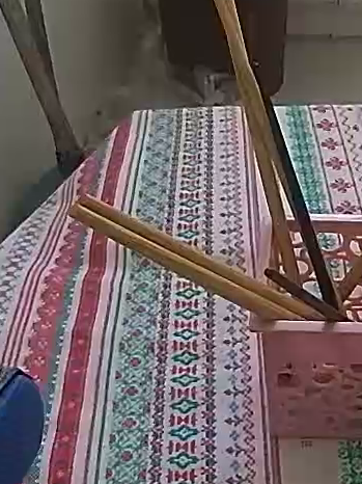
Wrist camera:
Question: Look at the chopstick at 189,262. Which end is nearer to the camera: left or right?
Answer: the left end

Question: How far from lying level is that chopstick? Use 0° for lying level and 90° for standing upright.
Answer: 53°

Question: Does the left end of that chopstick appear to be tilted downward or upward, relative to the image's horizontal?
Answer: upward

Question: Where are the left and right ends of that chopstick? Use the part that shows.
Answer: 75,202 and 306,320

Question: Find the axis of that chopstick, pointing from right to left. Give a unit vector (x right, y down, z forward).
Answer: (-0.62, -0.34, -0.70)

